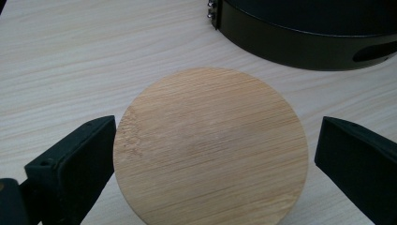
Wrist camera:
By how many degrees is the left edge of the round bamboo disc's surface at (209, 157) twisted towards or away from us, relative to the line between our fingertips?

2 deg away.

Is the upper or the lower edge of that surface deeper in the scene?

Upper.

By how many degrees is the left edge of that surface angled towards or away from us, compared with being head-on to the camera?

0 deg.

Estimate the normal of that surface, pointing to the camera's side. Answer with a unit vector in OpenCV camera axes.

(-0.04, -0.58, -0.81)

